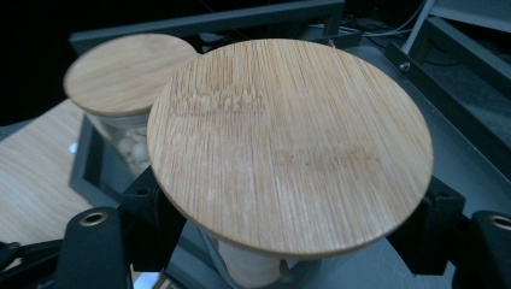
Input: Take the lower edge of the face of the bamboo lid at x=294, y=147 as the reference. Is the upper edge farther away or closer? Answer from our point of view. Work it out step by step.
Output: Normal (right, down, forward): x=0.01, y=-0.60, z=-0.80
Result: Farther away.
